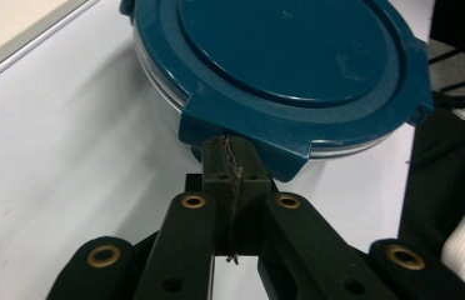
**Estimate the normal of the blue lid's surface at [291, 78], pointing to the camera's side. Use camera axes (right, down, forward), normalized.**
x=0.23, y=-0.39, z=-0.89

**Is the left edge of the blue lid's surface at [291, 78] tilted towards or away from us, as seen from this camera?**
towards

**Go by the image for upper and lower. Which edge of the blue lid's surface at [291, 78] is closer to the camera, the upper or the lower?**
lower

